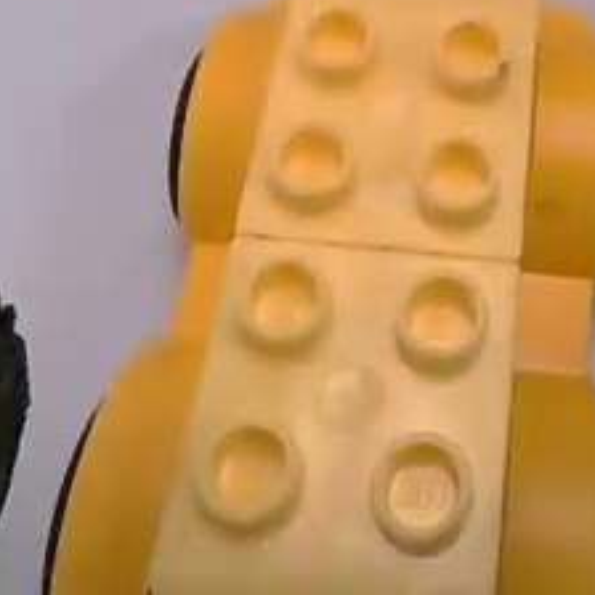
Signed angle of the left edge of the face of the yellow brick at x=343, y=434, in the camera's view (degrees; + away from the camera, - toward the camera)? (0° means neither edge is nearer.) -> 5
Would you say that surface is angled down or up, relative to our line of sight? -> up
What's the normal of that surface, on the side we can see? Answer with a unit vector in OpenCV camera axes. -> [-0.12, -0.35, -0.93]
